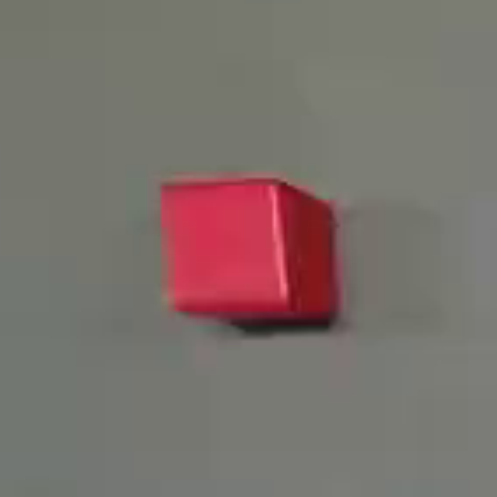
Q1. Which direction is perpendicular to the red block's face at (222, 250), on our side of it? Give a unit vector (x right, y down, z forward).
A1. x=-0.42, y=-0.15, z=-0.89

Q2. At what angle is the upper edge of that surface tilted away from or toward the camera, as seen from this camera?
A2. away by 9 degrees

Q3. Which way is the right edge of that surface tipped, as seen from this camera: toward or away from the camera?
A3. toward

